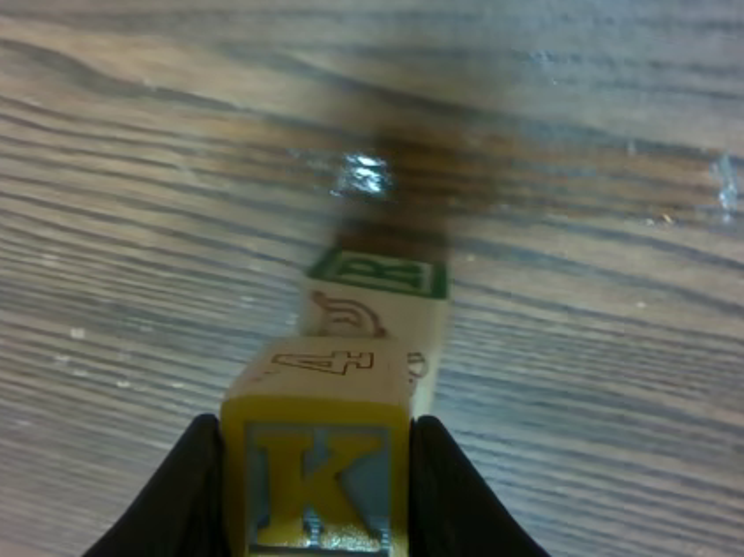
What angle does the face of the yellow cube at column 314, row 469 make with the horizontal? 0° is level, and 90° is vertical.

14°

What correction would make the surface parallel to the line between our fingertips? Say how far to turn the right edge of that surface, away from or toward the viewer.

turn it 3° away from the viewer

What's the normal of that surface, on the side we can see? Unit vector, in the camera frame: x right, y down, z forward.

[0.01, 0.06, -1.00]

